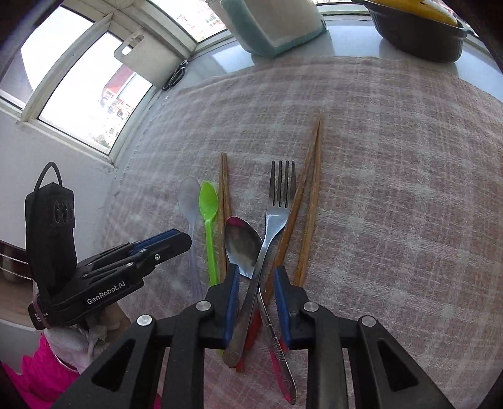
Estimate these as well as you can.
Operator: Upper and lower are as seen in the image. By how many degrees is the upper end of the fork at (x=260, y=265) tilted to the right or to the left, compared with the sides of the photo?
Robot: right by 16°
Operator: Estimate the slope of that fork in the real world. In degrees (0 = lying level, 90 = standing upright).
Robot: 4°
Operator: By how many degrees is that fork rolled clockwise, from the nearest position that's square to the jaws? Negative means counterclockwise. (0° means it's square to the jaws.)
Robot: 18
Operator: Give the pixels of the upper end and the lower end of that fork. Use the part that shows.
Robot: (x=288, y=161) and (x=228, y=366)
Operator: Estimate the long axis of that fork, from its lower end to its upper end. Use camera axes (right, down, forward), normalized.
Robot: [0.28, -0.92, 0.28]
